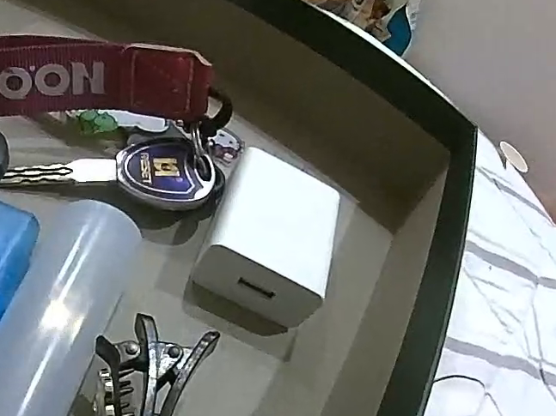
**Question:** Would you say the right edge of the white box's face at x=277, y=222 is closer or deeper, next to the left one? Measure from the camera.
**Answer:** Deeper.

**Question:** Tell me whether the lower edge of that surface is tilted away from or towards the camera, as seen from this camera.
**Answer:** Towards the camera.

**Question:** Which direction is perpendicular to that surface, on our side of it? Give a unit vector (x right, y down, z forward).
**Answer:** (0.43, -0.59, -0.68)

